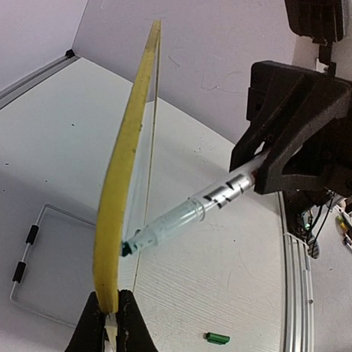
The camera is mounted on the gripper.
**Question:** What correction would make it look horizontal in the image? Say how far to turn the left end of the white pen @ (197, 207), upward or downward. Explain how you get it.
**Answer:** Ends: left (119, 253); right (272, 155)
Result: turn it upward by 33°

